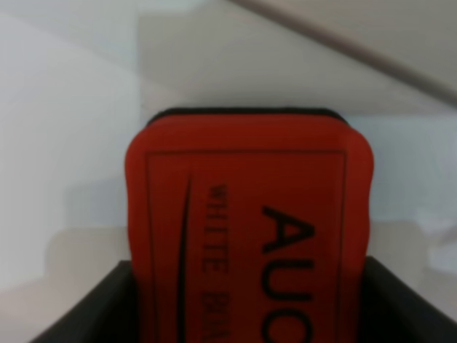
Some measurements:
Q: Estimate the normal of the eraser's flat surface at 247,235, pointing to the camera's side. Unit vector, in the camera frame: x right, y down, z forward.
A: (-0.02, 0.24, -0.97)
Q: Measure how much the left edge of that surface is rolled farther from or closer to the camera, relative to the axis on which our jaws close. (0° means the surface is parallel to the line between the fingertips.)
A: farther from the camera by 2 degrees
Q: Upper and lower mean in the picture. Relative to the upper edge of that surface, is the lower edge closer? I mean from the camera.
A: nope
